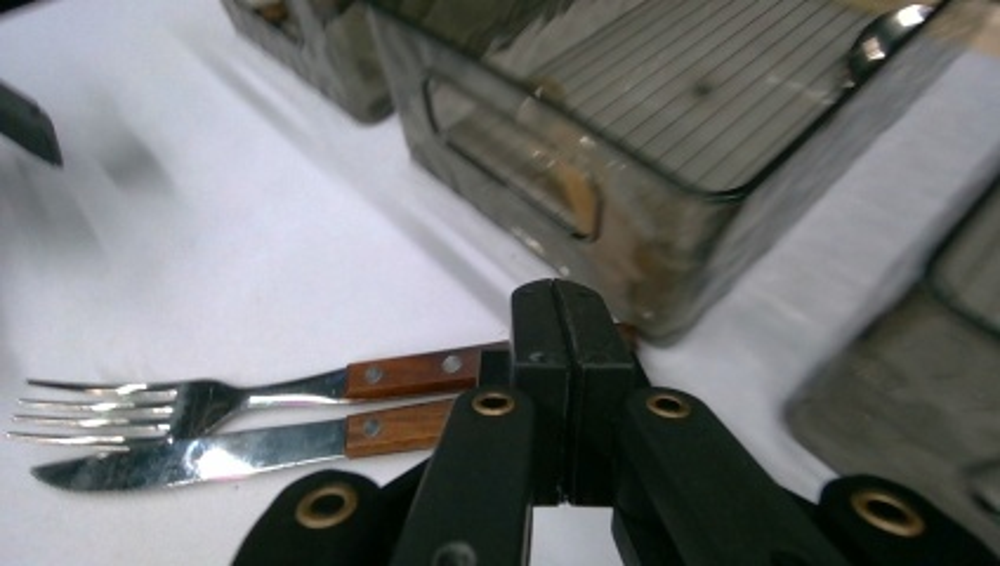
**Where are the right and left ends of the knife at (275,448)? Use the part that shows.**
(454,419) and (32,487)

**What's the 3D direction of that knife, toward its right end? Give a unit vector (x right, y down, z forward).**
x=0.98, y=-0.18, z=-0.06

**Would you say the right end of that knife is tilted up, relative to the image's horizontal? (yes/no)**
yes

